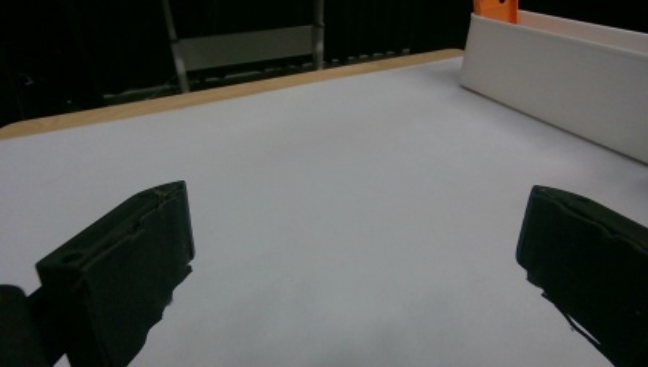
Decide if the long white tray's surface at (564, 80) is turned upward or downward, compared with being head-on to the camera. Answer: downward
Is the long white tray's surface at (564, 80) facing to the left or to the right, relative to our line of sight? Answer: to the left
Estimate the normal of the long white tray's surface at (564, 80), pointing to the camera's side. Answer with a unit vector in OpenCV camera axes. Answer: x=-0.86, y=0.34, z=-0.39
